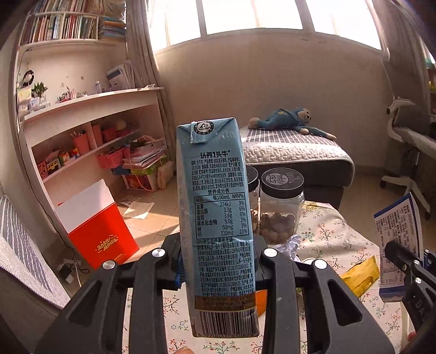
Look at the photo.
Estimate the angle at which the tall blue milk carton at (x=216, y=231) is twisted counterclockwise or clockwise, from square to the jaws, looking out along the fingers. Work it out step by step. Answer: Ends: upper (x=207, y=119); lower (x=226, y=340)
Axis, lower to upper (right, down, forward): (-0.09, -0.95, 0.30)
Fingers: (-0.03, -0.25, 0.97)
Result: counterclockwise by 6 degrees
